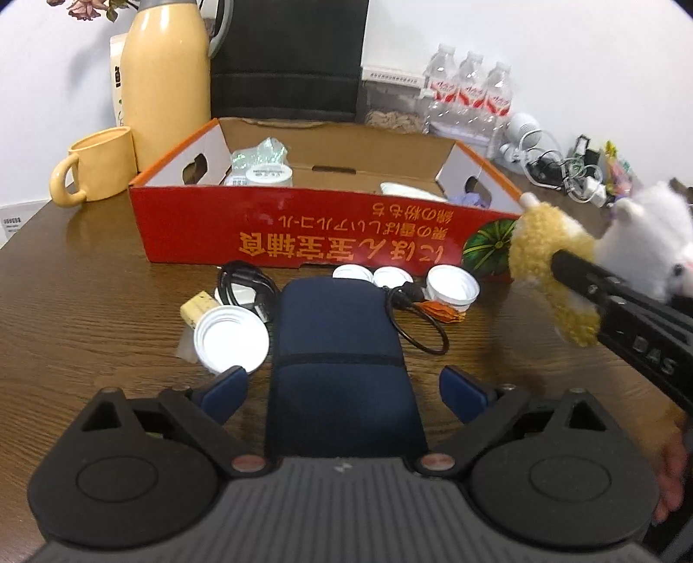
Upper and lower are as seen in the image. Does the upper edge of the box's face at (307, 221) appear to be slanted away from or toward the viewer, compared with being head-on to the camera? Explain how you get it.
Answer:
Normal (right, down, forward): x=0.04, y=0.68, z=-0.73
Result: toward the viewer
